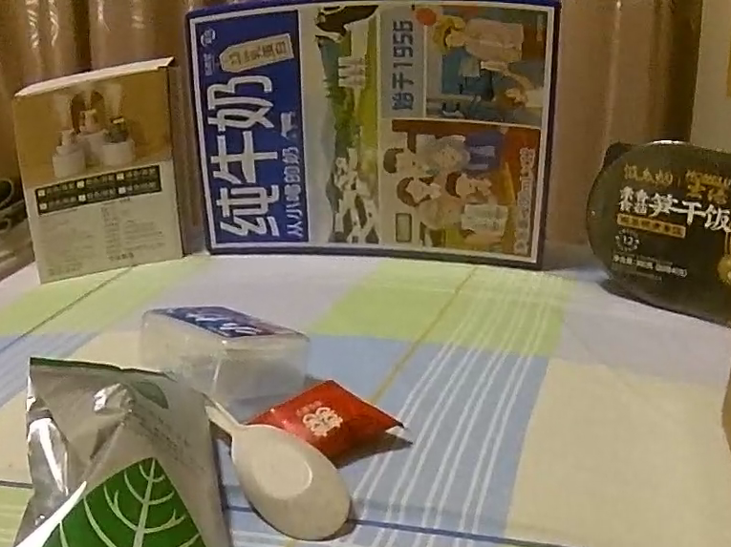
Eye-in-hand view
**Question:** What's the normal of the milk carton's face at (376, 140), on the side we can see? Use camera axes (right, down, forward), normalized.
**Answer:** x=-0.24, y=0.30, z=-0.92

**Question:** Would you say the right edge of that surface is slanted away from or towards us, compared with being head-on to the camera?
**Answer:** Towards.

